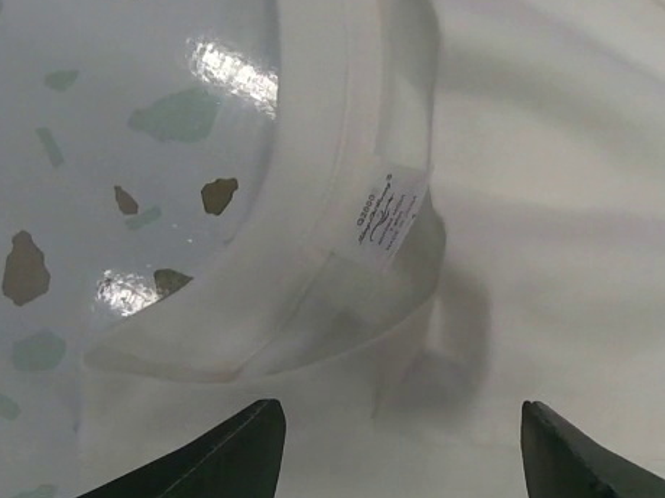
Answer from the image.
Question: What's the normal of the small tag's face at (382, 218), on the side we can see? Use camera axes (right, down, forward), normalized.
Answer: (0.04, 0.10, -0.99)

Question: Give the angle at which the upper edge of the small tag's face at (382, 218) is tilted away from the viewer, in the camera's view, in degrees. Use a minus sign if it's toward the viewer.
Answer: -3

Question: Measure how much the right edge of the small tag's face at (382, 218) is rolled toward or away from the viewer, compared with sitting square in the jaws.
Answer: Away by 11°.

